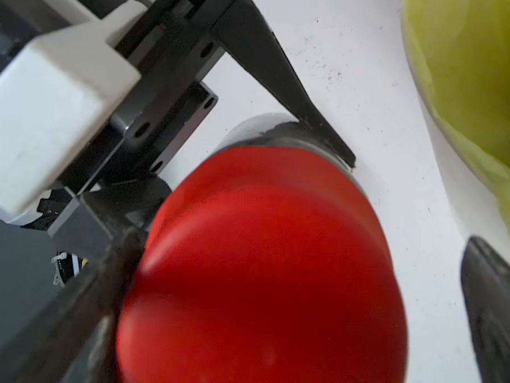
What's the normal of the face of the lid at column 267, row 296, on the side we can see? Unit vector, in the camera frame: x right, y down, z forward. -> x=-0.05, y=0.20, z=-0.98
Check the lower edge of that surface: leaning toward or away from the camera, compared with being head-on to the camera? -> Away from the camera
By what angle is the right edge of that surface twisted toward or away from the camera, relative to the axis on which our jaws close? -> 3° away from the camera
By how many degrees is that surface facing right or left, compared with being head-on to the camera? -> 1° left
